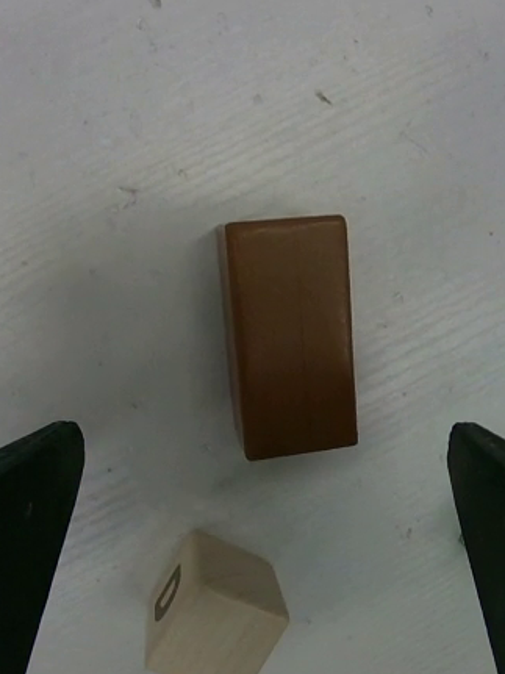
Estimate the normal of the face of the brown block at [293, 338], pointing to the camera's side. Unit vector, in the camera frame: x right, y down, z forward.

(0.13, 0.16, -0.98)

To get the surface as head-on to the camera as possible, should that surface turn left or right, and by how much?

Turn it left by 11°.

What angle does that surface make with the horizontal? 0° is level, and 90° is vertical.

1°.

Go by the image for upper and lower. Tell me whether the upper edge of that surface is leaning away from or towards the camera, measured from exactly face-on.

Towards.

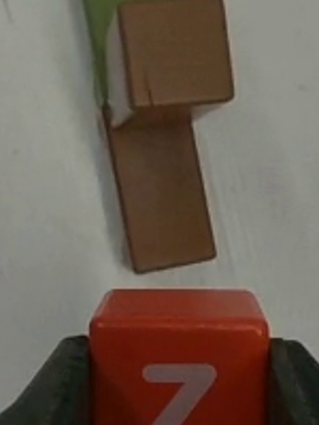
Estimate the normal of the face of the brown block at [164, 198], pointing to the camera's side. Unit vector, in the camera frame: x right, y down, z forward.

(0.13, 0.01, -0.99)

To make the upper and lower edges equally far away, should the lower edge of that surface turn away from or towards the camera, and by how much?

Turn it away from the camera by 1°.

